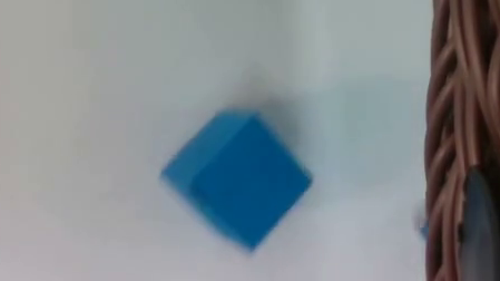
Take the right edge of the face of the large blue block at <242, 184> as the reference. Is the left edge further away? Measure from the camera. nope
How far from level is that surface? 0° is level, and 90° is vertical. 3 degrees
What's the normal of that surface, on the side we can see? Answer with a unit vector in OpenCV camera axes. (0.37, 0.07, -0.93)
